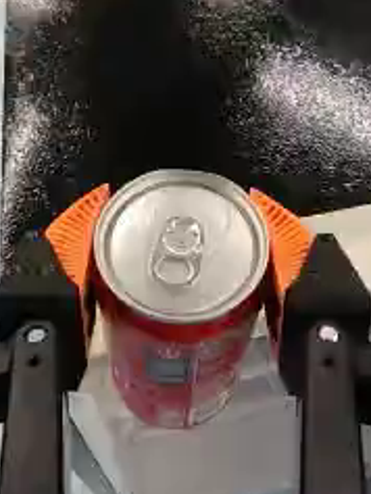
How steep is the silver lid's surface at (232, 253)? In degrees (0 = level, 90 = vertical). 1 degree.
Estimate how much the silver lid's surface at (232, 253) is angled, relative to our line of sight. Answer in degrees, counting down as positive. -29
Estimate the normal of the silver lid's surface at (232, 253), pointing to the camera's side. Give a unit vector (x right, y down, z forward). [0.01, -0.50, -0.87]
